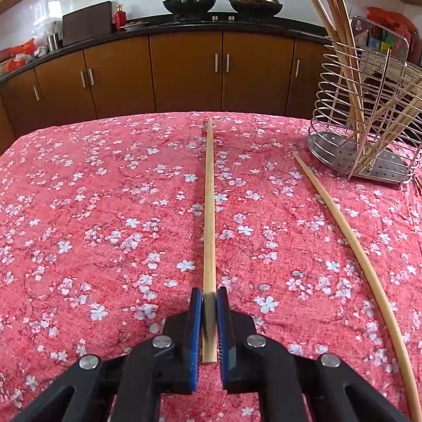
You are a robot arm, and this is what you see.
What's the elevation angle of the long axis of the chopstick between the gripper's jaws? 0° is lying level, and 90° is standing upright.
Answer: 1 deg
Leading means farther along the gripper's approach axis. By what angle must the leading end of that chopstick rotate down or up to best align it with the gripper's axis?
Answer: Turn it 37 deg down
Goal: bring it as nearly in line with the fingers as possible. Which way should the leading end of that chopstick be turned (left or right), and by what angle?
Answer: 0 deg
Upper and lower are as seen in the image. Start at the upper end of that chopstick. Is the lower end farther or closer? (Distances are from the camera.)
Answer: Closer
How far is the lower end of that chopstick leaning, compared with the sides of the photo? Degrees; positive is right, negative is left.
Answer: 0
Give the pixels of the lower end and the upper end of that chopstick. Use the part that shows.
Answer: (x=209, y=362) and (x=209, y=118)
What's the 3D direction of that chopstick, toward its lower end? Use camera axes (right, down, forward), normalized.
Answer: [0.00, 0.72, -0.70]
